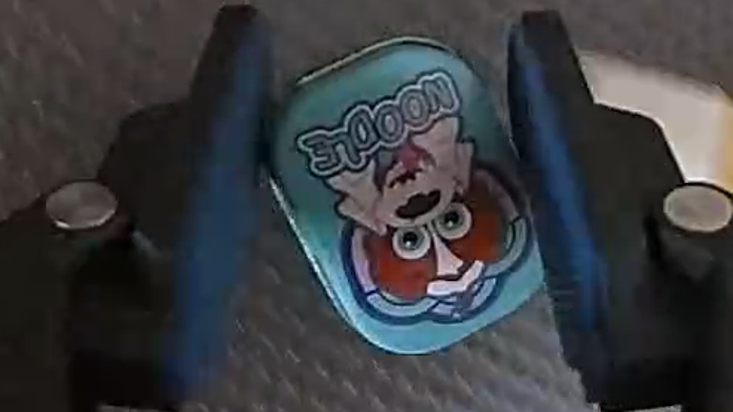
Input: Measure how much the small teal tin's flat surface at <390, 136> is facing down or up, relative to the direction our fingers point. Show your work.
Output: Normal (right, down, forward): [0.11, -0.01, -0.99]
Fingers: [0.01, -0.67, 0.74]
Result: up by 43°
